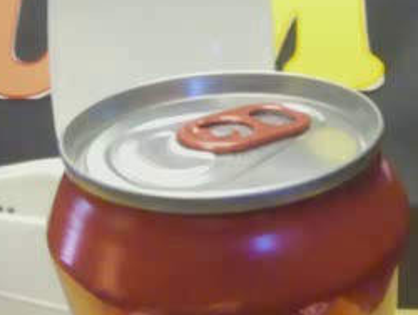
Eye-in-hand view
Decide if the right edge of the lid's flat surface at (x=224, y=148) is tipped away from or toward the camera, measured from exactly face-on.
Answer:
toward
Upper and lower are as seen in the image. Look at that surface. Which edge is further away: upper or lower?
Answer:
upper
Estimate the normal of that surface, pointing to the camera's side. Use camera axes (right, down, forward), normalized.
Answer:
(-0.09, -0.85, -0.51)
